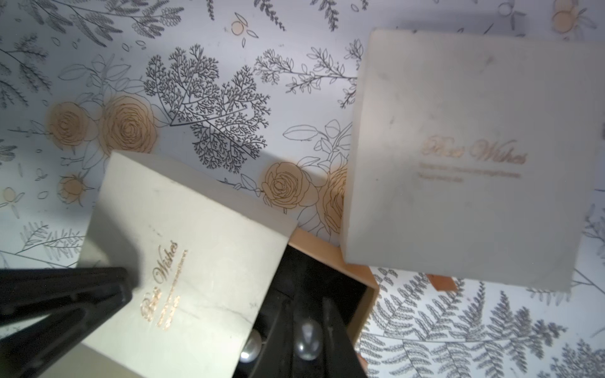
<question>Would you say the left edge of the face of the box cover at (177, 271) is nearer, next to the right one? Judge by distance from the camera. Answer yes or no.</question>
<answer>no</answer>
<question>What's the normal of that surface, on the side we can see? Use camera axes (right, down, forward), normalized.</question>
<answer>(-0.09, 0.05, -0.99)</answer>
